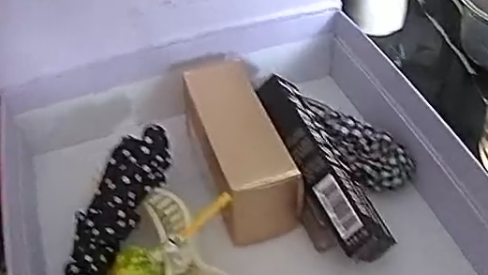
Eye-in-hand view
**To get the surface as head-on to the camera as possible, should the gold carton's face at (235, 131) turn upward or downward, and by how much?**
turn it downward by 47°

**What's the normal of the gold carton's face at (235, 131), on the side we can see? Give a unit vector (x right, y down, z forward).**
x=-0.05, y=-0.72, z=-0.69

